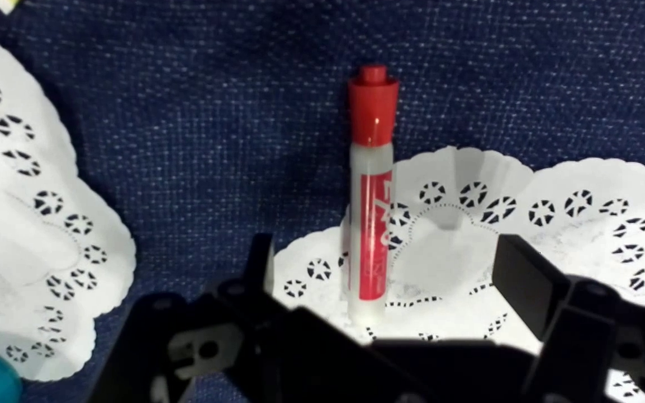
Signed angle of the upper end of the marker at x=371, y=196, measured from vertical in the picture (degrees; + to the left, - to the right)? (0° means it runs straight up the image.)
-1
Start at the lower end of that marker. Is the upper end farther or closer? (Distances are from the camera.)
closer
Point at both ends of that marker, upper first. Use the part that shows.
x=374, y=65 and x=368, y=325
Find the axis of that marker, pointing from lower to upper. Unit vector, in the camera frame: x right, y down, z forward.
x=-0.03, y=-0.90, z=-0.43
